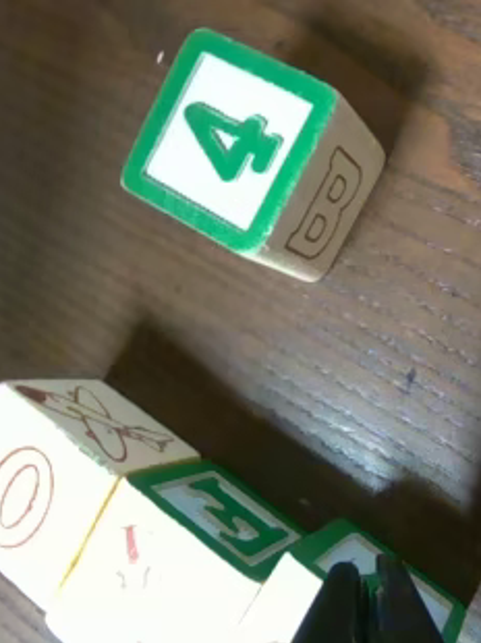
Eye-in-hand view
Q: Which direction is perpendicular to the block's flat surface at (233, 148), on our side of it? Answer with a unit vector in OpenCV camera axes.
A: (-0.45, -0.10, -0.89)
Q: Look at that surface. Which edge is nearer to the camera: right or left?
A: Right
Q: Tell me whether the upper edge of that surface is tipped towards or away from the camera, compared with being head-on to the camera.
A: Away
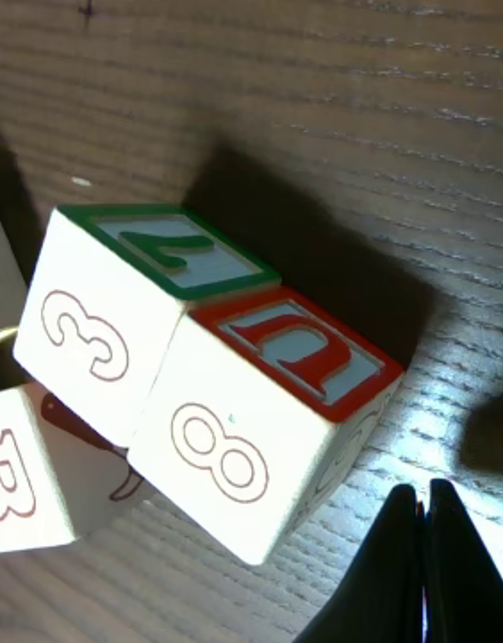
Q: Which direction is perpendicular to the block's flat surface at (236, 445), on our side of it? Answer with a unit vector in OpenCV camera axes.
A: (-0.58, 0.16, -0.80)
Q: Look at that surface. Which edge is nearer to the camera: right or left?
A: Right
